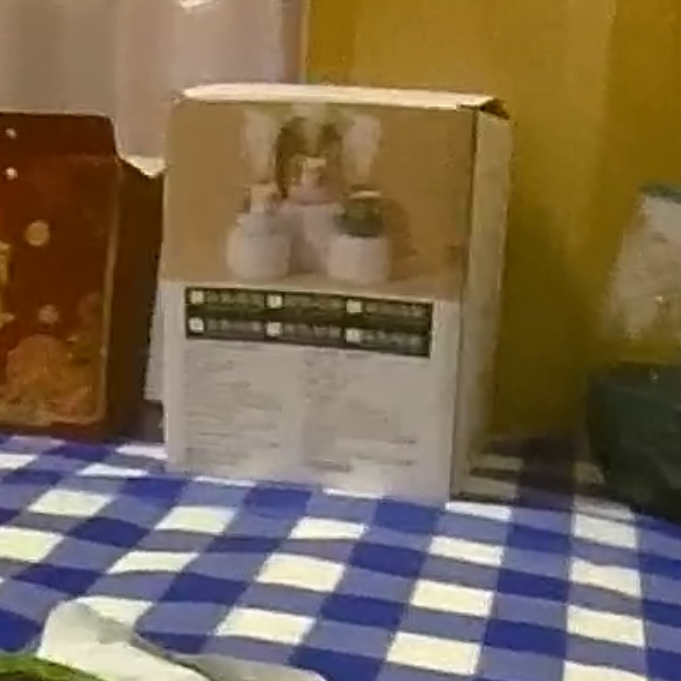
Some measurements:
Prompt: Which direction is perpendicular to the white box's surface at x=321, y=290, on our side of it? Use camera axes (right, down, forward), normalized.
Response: (-0.23, 0.13, -0.96)

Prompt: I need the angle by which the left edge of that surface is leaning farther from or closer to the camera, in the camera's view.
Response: 14 degrees farther from the camera

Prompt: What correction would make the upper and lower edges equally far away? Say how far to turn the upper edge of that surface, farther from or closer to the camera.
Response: Turn it 5 degrees farther from the camera

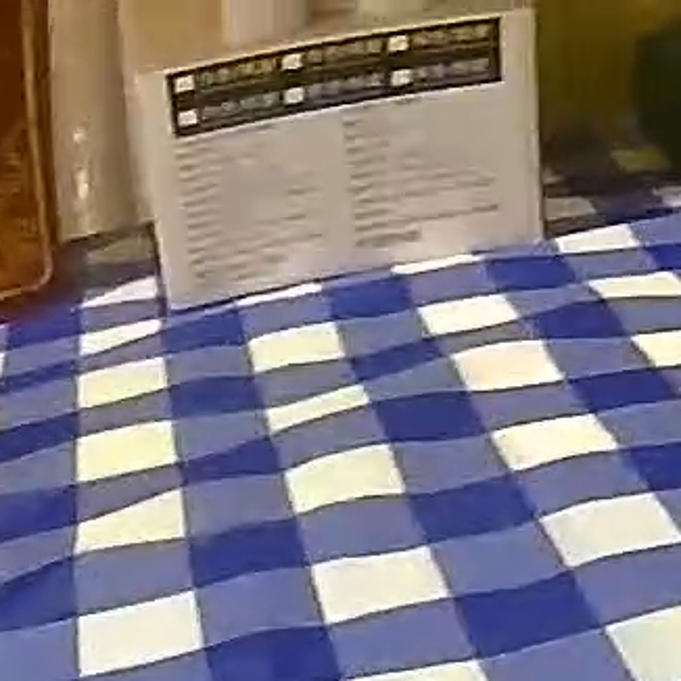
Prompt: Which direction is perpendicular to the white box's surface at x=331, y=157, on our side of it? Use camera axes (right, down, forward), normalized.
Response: (0.09, 0.33, -0.94)

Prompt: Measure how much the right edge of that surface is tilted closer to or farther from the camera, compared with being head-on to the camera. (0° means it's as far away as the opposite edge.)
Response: 4 degrees farther from the camera

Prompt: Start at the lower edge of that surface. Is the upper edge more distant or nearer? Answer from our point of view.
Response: Nearer

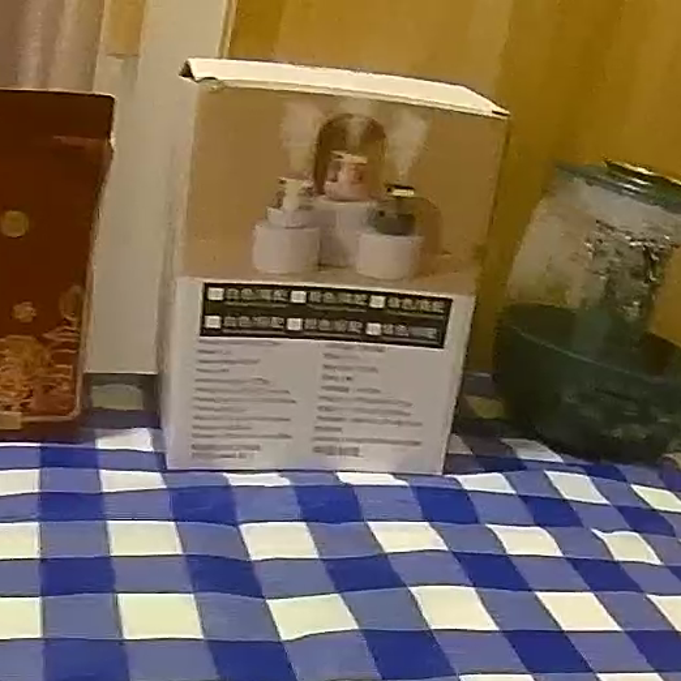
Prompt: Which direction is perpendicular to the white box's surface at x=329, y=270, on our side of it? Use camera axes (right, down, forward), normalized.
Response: (0.20, 0.28, -0.94)

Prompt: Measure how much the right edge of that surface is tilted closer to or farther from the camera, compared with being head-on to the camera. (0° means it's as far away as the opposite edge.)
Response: 11 degrees farther from the camera

